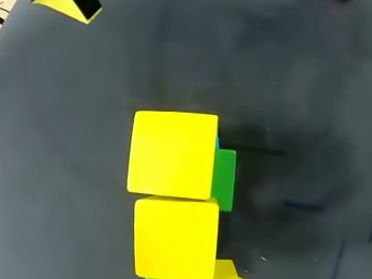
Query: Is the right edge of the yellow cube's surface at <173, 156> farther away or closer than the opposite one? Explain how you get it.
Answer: Normal (right, down, forward): [-0.11, -0.18, -0.98]
Result: closer
